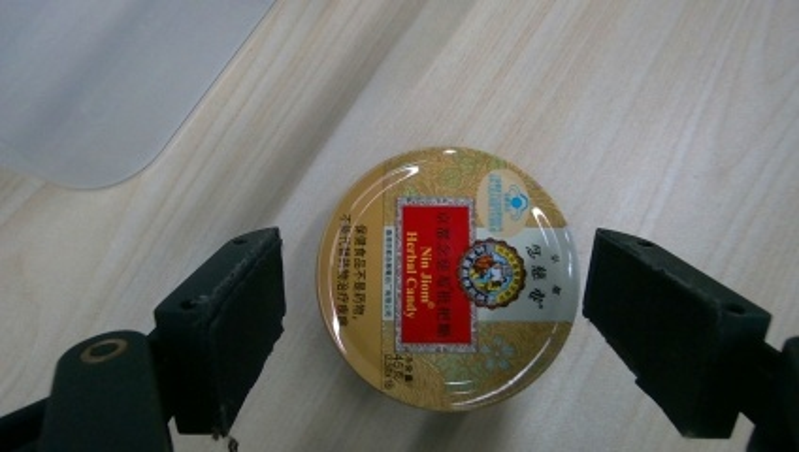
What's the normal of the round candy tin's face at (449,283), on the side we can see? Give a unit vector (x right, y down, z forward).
[0.01, -0.17, -0.99]
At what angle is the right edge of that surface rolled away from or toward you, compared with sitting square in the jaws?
1 degree away.
